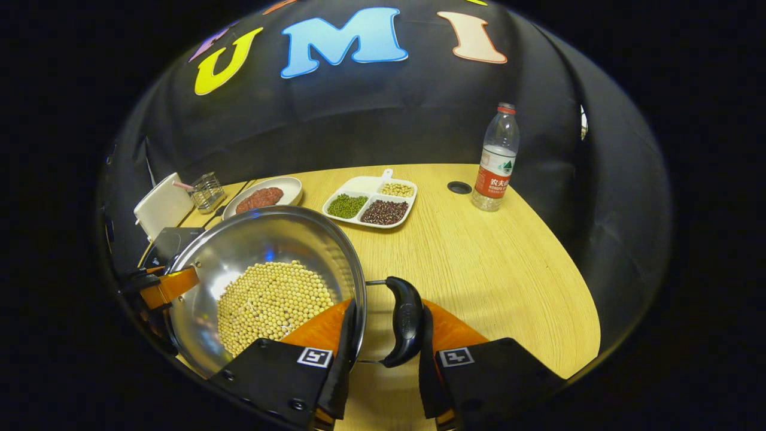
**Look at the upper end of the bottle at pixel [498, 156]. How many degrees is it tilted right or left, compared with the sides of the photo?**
14 degrees right

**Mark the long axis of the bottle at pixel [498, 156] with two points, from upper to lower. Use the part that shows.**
[507, 103] and [481, 209]

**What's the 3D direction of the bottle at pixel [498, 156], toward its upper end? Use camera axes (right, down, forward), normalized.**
[0.06, -0.85, -0.51]

